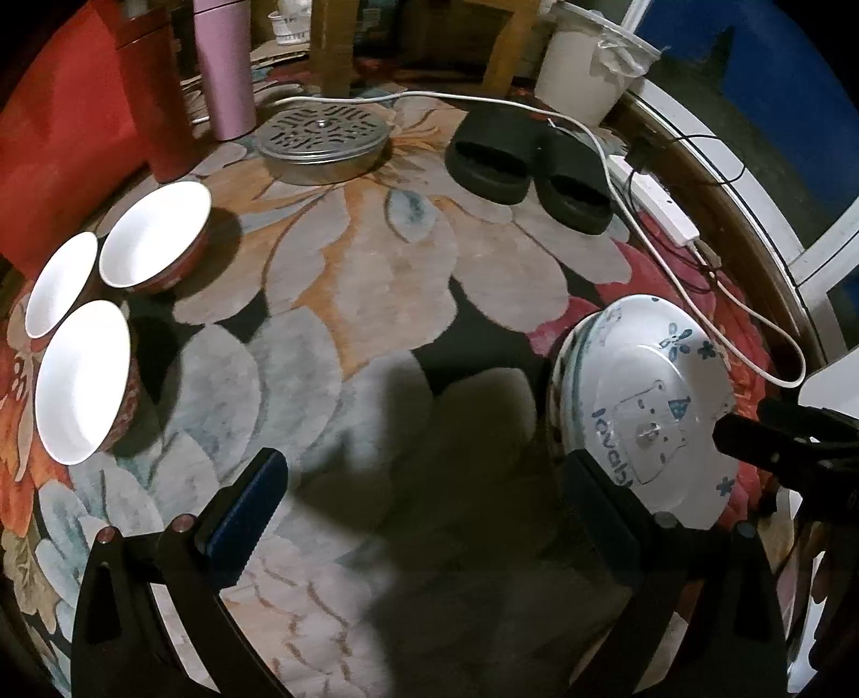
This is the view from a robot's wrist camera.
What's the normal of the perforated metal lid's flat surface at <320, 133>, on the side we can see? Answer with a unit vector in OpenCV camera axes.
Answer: [0.18, -0.44, -0.88]
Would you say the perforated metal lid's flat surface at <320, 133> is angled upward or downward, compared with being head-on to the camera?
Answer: upward
